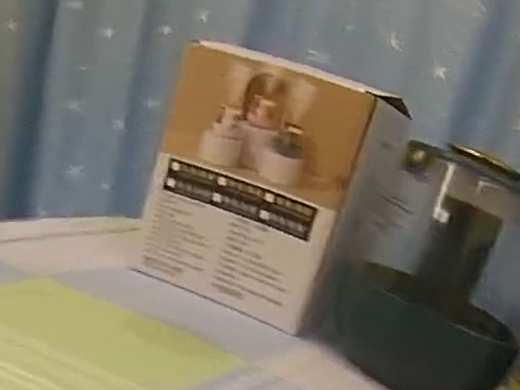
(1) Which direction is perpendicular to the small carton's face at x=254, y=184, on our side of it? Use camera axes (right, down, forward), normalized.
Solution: x=-0.34, y=-0.02, z=-0.94
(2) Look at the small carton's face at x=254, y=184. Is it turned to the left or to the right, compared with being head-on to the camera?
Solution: To the left.
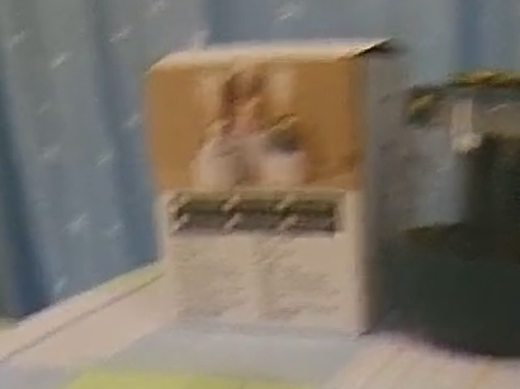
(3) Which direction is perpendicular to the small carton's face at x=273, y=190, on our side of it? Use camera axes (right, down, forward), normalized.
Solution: x=-0.36, y=0.14, z=-0.92
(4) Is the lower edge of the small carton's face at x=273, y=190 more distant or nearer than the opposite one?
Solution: More distant.
